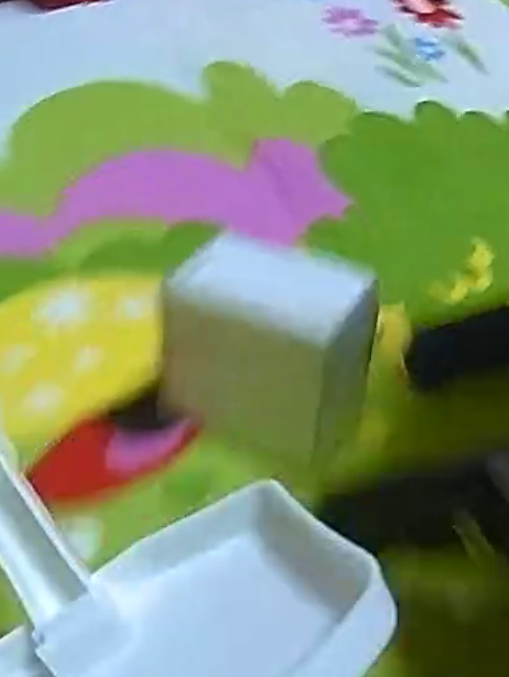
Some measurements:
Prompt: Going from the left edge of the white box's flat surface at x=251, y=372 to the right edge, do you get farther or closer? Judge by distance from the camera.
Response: closer

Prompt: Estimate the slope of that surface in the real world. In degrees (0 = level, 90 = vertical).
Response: 87 degrees

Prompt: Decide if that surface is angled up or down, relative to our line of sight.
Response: down

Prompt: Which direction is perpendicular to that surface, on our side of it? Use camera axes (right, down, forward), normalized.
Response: [-0.39, 0.49, -0.78]

